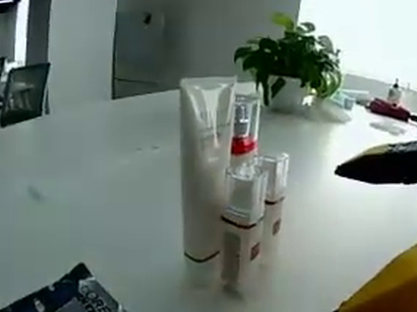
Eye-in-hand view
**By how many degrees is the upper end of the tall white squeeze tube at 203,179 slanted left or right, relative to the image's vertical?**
right by 2°

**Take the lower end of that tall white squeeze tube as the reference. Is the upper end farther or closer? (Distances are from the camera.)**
closer

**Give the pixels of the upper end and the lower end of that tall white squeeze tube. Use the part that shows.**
210,75 and 202,283

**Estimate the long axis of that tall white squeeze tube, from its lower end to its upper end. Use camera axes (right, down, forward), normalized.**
[0.04, -0.96, -0.29]

